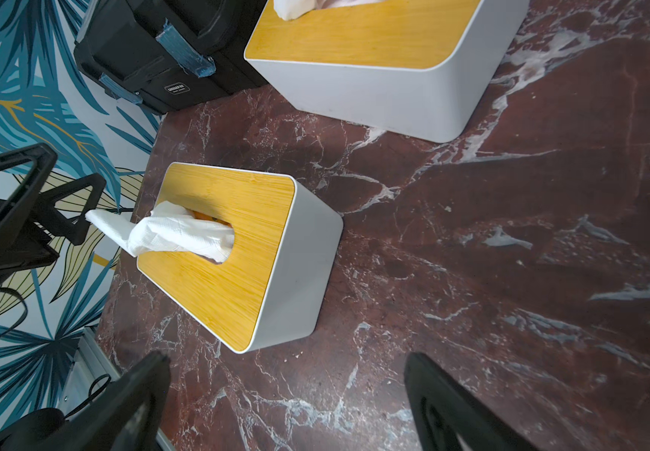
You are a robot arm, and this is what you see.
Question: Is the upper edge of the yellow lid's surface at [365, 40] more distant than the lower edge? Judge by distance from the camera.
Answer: yes

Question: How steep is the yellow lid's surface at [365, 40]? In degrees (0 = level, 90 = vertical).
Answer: 0 degrees

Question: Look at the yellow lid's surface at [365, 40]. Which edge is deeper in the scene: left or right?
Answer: the left edge

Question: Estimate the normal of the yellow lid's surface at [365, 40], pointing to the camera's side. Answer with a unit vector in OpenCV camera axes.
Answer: [-0.46, -0.23, -0.85]

